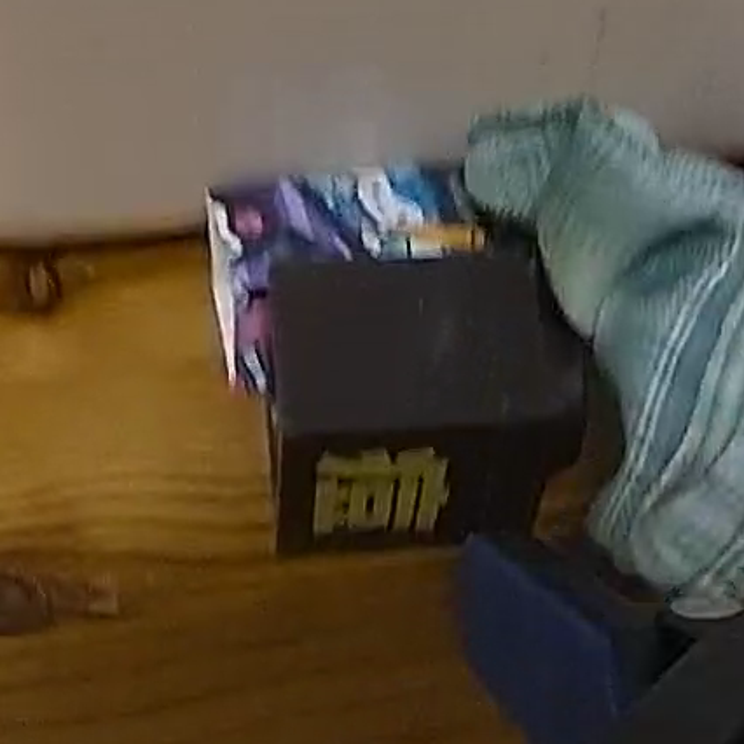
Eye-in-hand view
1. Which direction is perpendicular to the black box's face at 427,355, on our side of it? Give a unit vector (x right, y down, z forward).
(0.03, -0.61, -0.79)
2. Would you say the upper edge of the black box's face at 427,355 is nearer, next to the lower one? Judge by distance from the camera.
No.
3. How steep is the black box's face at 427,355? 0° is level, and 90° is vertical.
3°.
